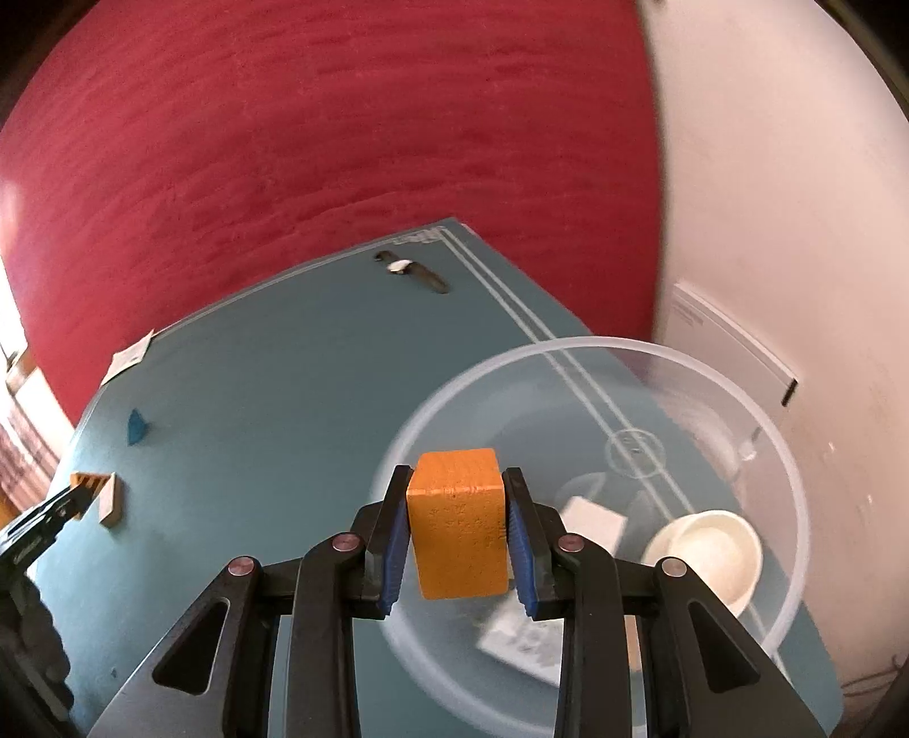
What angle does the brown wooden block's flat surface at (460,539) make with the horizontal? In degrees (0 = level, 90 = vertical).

52°

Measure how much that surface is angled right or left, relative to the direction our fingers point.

0°

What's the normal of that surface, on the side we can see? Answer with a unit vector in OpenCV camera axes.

x=0.00, y=0.03, z=-1.00

